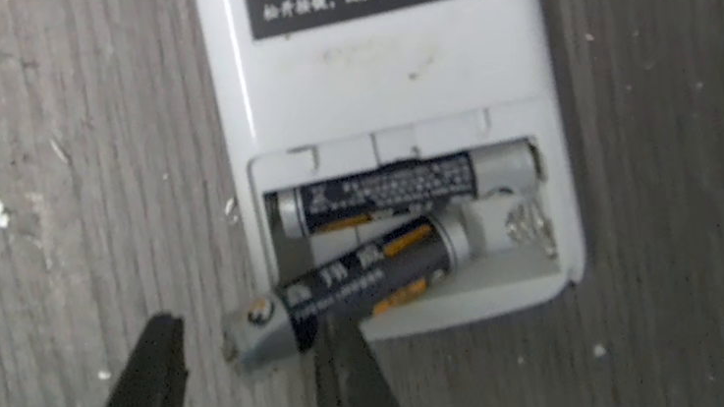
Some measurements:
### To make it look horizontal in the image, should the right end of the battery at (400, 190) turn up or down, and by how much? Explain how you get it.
Ends: right (536, 159); left (270, 219)
Result: turn it 13° down

